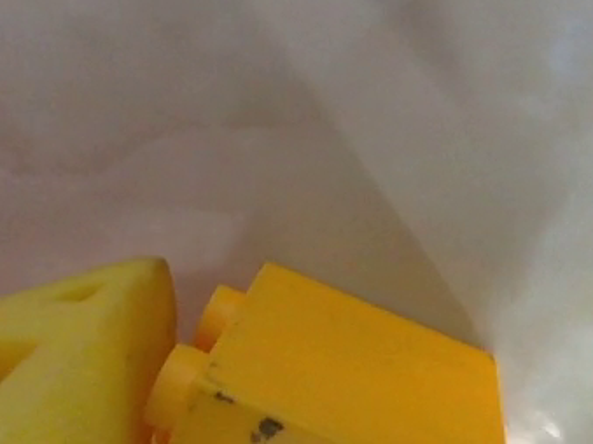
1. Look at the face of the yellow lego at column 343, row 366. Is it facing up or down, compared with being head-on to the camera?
up
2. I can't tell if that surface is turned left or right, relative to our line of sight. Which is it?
right
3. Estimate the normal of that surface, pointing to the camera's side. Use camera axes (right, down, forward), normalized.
(0.36, -0.86, -0.38)
